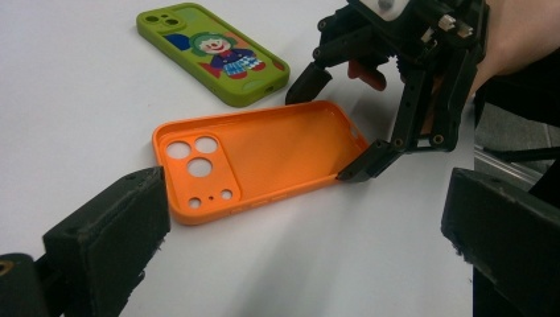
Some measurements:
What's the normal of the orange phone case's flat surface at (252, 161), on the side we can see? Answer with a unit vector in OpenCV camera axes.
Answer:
(0.21, -0.61, -0.77)
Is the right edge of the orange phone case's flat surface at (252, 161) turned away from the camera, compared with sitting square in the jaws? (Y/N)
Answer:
Y
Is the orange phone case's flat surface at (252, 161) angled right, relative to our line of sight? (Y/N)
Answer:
Y
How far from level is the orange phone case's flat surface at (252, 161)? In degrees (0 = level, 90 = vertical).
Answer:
1 deg.
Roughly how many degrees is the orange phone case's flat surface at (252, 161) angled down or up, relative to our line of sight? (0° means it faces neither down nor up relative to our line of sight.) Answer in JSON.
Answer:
{"direction": "up", "degrees": 37}
